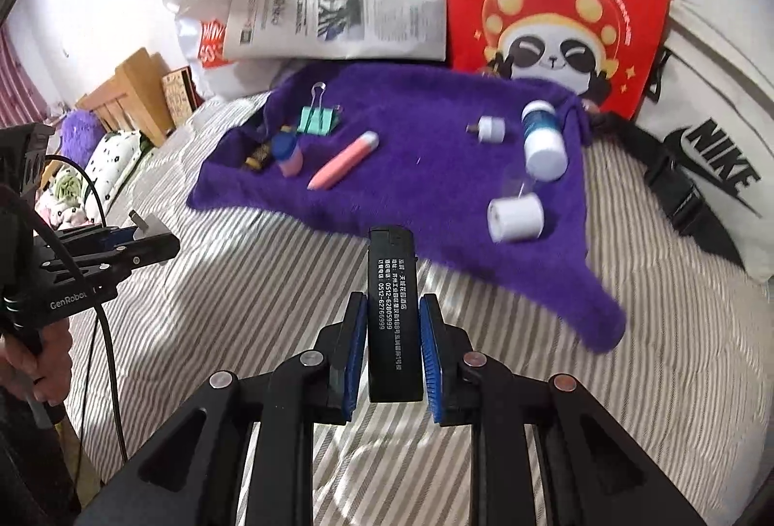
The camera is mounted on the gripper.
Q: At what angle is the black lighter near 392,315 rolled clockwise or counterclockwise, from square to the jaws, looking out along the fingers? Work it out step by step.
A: Ends: upper 389,226; lower 396,403
Axis, lower to upper (right, down, forward): x=-0.03, y=-0.93, z=0.36
Fingers: x=0.02, y=-0.37, z=0.93
Result: 3° counterclockwise.
